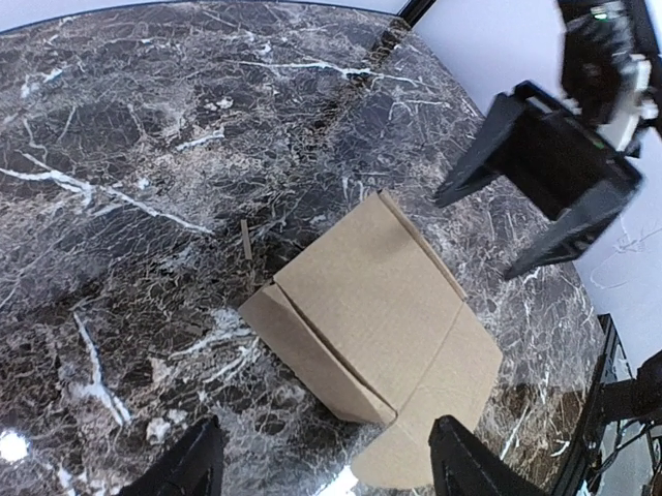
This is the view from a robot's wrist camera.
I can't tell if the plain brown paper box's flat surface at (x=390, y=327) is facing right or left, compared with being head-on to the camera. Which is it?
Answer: right
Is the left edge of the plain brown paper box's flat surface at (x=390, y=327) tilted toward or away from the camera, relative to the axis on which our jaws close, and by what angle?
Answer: 28° toward
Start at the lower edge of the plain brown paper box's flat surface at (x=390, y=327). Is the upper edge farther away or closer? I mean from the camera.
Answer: farther away
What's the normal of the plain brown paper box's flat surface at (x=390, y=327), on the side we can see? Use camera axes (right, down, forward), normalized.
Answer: [0.47, -0.39, -0.79]
